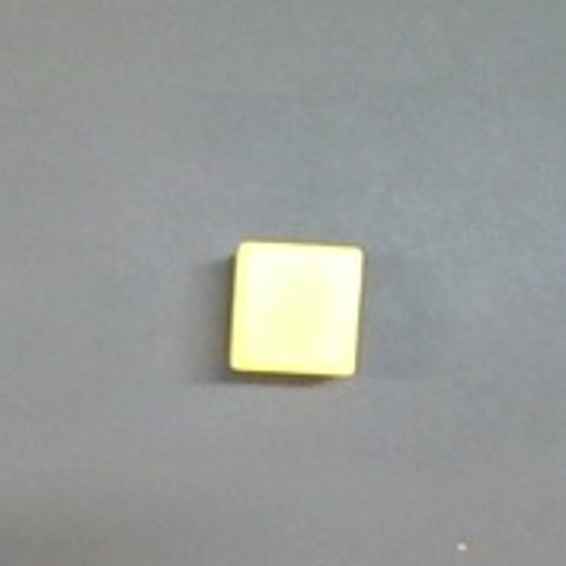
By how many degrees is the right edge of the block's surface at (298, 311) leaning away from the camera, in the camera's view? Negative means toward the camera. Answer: 2
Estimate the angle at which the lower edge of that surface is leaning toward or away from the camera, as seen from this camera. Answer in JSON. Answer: {"direction": "toward", "degrees": 1}
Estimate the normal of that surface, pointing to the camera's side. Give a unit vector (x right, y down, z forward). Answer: [0.03, -0.04, -1.00]
